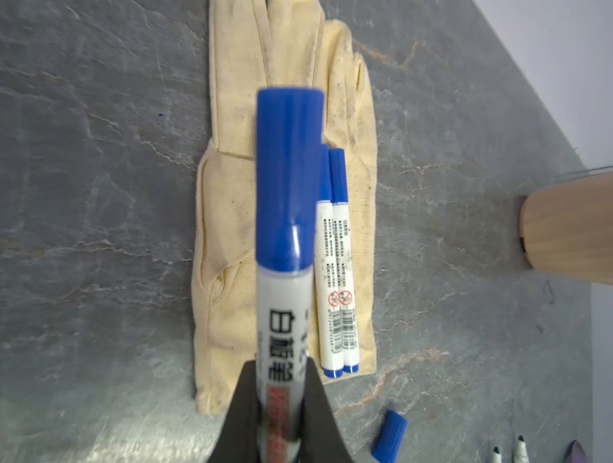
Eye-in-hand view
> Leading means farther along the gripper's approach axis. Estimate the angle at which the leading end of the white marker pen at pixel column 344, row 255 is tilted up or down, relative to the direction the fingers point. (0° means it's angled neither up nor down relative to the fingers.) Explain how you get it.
Ends: upper column 336, row 148; lower column 352, row 373
Axis, lower to upper (right, down, forward): [-0.07, -1.00, 0.01]
Fingers: [-0.13, -0.46, 0.88]
Result: 61° up.
